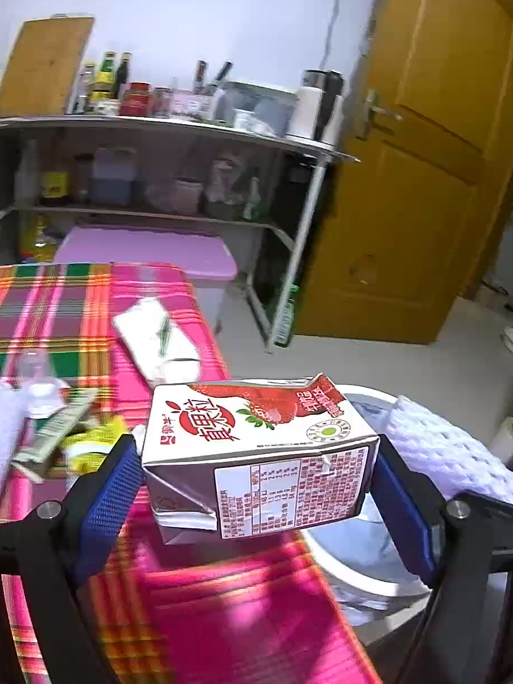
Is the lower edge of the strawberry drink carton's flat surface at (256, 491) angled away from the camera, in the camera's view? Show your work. Normal (right, down, forward): (0.13, 0.29, -0.95)
Result: Yes
